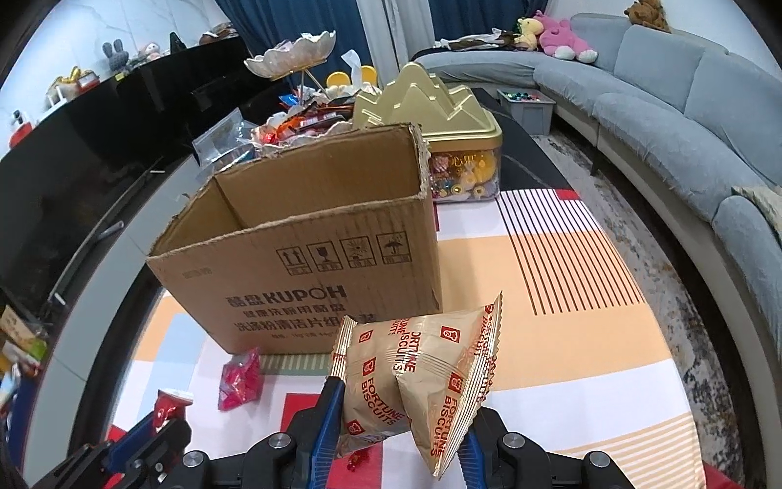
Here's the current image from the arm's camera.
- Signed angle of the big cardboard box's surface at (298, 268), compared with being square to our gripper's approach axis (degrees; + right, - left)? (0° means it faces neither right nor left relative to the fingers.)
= -2
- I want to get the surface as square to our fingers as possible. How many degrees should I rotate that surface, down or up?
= turn it 36° up
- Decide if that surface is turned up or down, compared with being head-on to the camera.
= down
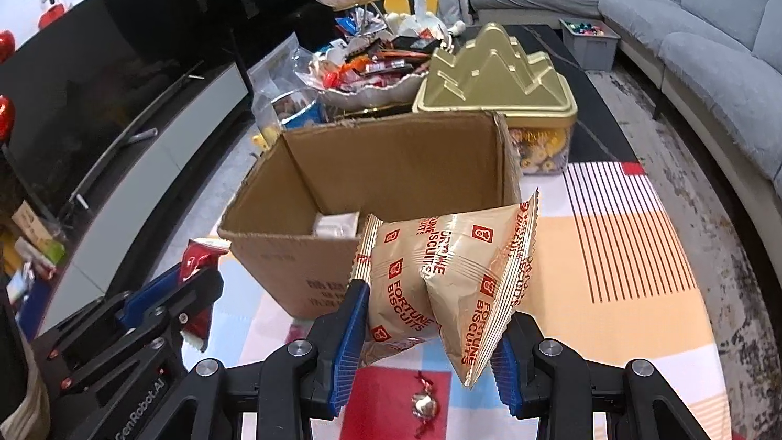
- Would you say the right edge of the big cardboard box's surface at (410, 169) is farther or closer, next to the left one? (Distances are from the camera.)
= closer
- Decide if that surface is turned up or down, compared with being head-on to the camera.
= down
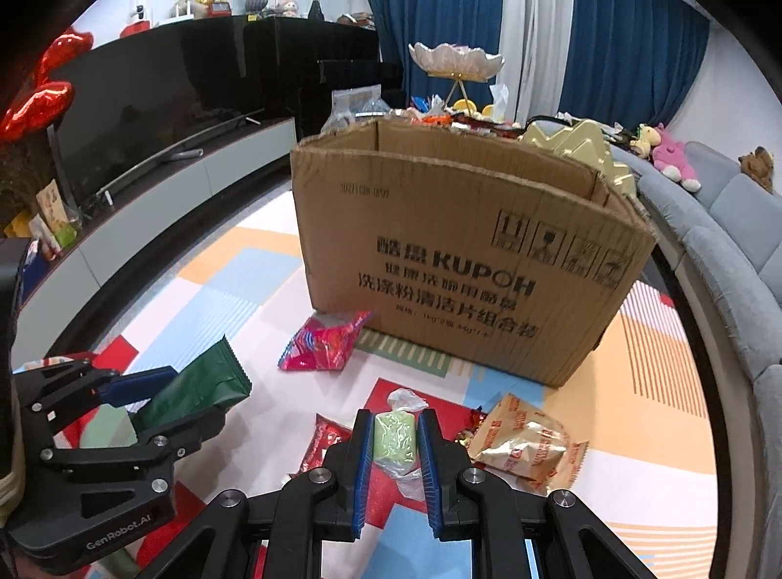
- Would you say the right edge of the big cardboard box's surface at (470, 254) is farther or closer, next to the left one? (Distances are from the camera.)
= closer
